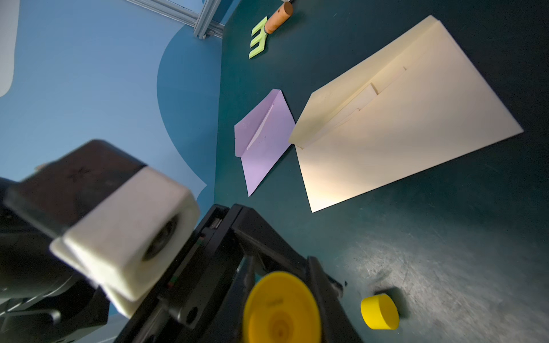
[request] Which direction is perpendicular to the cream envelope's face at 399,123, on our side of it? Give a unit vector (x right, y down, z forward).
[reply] x=-0.82, y=-0.02, z=-0.57
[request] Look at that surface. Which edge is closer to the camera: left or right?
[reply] The right edge
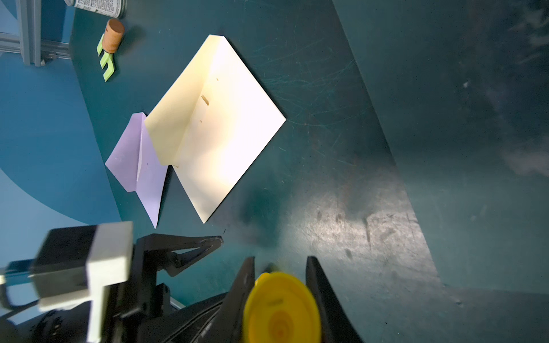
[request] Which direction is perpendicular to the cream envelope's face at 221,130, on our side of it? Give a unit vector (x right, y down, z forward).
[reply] x=-0.58, y=0.25, z=-0.78
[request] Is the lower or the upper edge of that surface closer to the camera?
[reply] The upper edge
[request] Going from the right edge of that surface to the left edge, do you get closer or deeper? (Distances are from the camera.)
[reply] Deeper
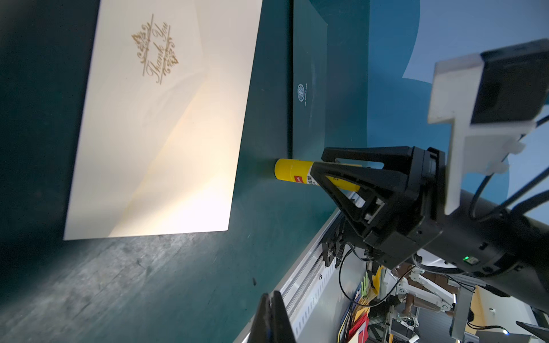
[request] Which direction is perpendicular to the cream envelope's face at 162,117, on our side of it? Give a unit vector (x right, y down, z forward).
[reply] x=0.79, y=0.09, z=-0.61
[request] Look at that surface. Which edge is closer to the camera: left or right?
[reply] The left edge
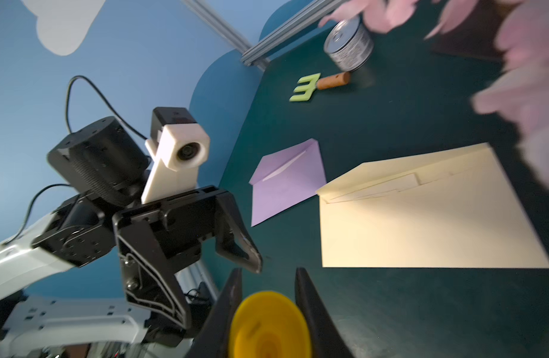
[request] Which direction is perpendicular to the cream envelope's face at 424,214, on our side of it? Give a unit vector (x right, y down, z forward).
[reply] x=-0.73, y=-0.35, z=-0.59
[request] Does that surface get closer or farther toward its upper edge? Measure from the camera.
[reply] Farther
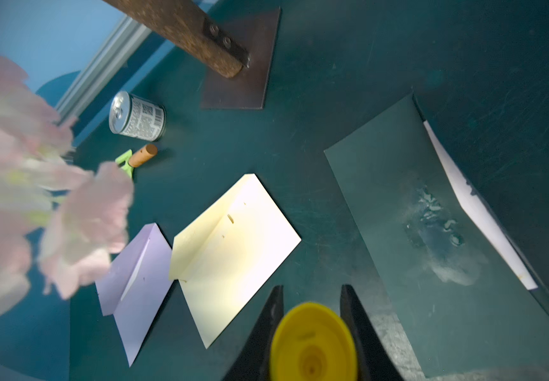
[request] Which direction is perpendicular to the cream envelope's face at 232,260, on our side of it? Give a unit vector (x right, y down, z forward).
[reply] x=-0.58, y=-0.08, z=-0.81
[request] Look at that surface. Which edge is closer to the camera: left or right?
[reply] The right edge
